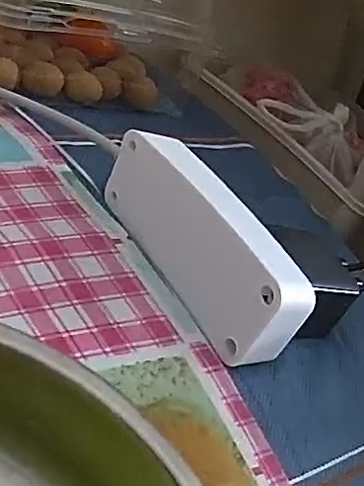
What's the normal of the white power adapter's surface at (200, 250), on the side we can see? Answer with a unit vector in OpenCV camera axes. x=-0.68, y=-0.02, z=-0.73
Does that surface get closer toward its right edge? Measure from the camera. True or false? true
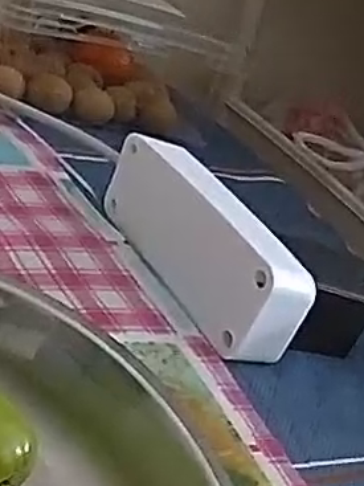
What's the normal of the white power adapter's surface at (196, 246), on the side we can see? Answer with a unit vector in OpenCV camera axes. x=-0.73, y=-0.13, z=-0.68
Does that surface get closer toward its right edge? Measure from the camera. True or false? true
